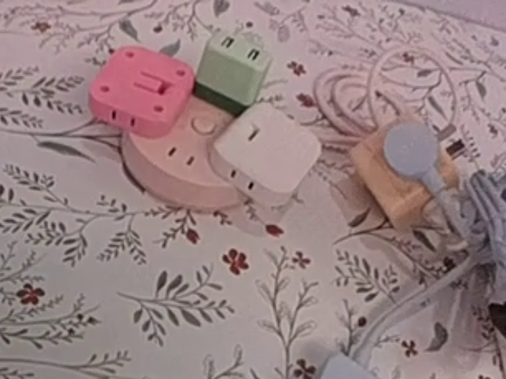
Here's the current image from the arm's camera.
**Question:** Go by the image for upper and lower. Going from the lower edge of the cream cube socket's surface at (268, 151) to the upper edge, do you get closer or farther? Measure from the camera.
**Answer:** farther

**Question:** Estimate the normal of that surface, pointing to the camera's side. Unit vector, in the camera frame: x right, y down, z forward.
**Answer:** [0.31, -0.58, -0.75]

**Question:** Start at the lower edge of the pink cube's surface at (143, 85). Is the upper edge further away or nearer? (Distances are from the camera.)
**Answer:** further away

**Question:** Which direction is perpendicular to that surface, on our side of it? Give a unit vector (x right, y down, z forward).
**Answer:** [0.31, -0.57, -0.77]

